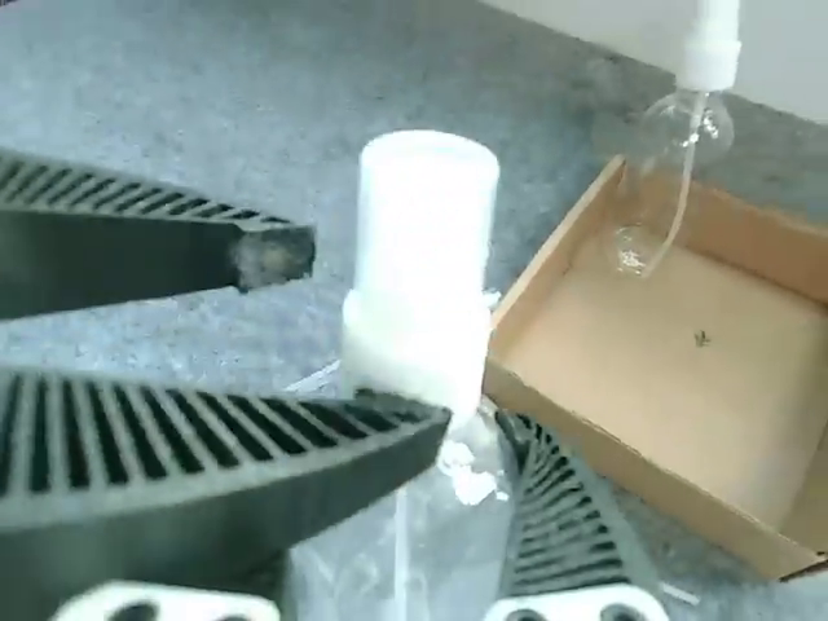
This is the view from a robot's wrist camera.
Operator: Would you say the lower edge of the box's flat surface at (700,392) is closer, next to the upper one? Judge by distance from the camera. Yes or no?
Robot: yes
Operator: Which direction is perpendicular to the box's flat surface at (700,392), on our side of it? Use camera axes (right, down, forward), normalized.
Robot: [-0.05, -0.57, -0.82]
